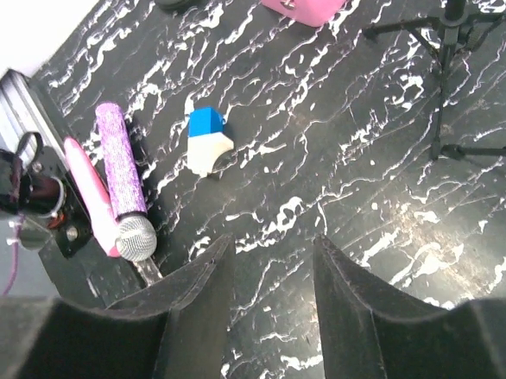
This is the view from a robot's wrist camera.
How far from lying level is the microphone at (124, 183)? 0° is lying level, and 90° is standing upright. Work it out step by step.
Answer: Ends: upper (105, 102); lower (141, 260)
Axis, lower to upper (right, down, forward): (-0.33, -0.85, 0.40)
Up: (-0.41, -0.21, -0.89)
Result: 3°
